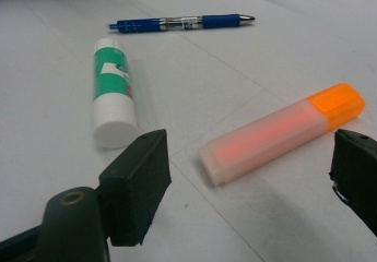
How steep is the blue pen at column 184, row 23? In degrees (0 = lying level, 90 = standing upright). 0 deg
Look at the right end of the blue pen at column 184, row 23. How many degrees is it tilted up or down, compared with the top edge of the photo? Up by 3 deg
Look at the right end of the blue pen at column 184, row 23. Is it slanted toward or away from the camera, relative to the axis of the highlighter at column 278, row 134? Toward the camera
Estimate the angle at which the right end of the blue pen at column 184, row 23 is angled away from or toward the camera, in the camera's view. Toward the camera by 6 deg
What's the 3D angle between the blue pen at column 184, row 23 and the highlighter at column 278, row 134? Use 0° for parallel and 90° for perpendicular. 23 deg
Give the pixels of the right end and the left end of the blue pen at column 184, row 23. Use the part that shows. column 254, row 19 and column 109, row 27
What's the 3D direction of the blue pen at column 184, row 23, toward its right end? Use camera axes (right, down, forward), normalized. [0.99, -0.08, -0.12]
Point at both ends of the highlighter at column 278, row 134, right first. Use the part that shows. column 360, row 93 and column 205, row 169
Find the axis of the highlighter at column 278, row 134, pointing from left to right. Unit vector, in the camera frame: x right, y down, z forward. [0.91, -0.40, 0.10]
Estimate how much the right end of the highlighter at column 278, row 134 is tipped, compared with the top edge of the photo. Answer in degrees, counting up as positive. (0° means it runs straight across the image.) 26
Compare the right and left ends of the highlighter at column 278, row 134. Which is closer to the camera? The left end
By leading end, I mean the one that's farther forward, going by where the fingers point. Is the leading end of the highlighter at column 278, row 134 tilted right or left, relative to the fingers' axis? Right
